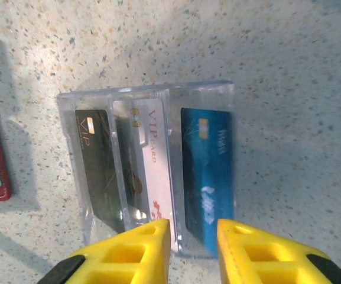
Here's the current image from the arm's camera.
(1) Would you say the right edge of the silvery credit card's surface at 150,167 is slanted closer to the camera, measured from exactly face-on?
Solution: yes
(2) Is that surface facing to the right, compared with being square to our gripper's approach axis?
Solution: no
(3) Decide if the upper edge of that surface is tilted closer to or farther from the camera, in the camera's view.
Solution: closer
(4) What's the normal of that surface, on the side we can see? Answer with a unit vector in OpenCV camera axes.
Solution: (-0.64, 0.21, -0.74)
